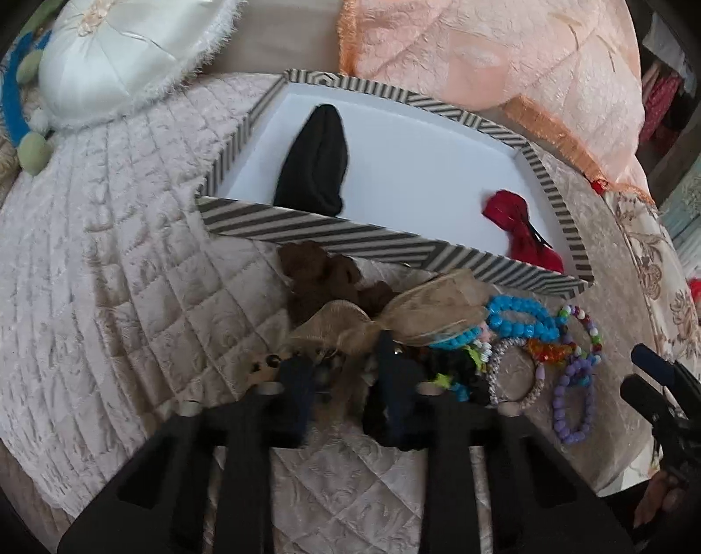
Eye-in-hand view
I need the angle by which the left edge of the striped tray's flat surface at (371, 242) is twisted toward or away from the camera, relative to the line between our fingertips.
Away from the camera by 6 deg.
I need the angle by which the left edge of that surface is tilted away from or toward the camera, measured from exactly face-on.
Away from the camera by 7 deg.
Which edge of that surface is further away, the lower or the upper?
The lower edge.
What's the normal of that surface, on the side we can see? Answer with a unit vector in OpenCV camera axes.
x=-0.10, y=0.90, z=-0.43
